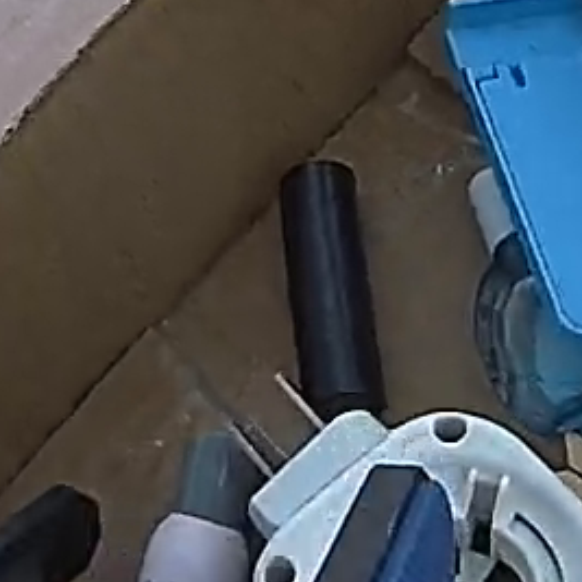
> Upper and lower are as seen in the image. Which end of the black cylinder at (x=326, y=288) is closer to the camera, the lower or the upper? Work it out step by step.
Ends: lower (x=342, y=417); upper (x=313, y=158)
Axis, upper to lower (right, down, forward): (0.09, 0.91, -0.40)
Result: lower
